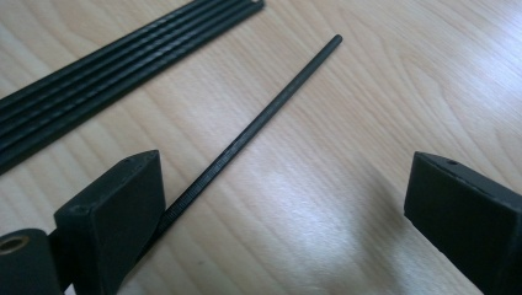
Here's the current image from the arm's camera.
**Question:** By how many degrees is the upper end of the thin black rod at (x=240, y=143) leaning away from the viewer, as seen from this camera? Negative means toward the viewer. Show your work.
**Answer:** Ends: upper (x=341, y=36); lower (x=135, y=253)
Axis, lower to upper (right, down, forward): x=0.64, y=-0.70, z=0.31
Result: 21

